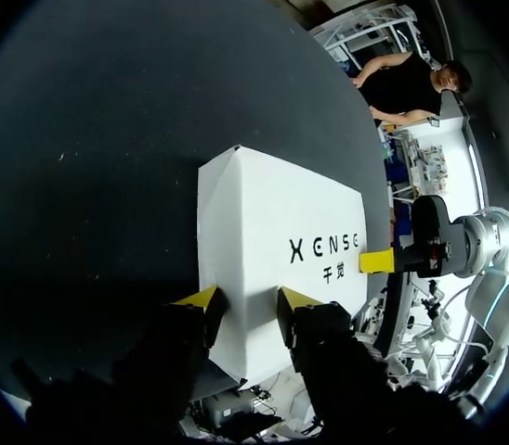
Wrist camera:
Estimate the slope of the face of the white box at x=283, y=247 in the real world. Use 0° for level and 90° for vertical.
1 degree
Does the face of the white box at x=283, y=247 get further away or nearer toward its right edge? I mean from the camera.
further away
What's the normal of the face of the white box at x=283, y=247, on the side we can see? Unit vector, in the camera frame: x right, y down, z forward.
[0.64, -0.06, -0.77]
